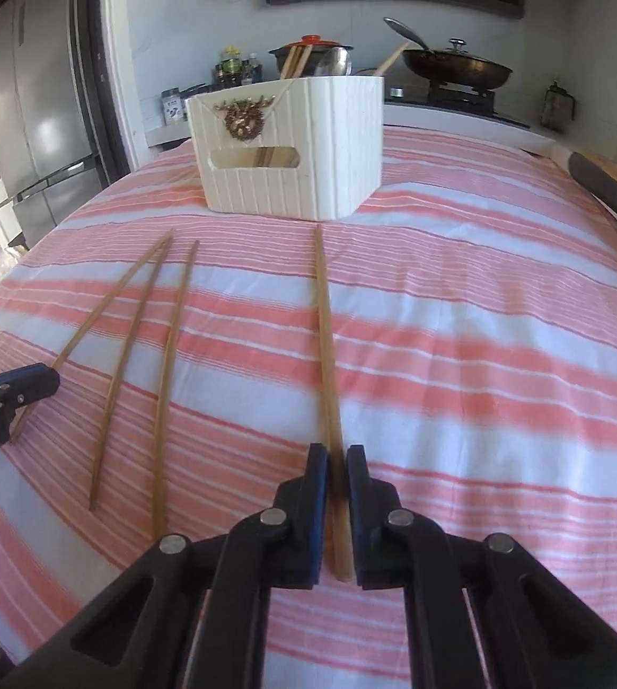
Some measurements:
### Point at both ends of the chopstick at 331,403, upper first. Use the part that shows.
317,224 and 346,581

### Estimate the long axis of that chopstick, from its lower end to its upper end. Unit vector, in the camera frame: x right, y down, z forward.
(-0.02, -0.74, 0.68)

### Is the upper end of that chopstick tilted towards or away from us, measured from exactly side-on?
Away.

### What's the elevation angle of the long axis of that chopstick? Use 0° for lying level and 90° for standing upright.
1°.

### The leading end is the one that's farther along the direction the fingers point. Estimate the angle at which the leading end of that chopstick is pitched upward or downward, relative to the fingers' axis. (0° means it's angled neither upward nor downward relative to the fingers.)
37° up.

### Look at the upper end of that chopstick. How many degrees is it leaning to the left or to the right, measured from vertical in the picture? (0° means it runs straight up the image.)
5° left.

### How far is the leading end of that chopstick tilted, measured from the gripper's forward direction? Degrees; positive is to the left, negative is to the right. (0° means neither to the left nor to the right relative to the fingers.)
5

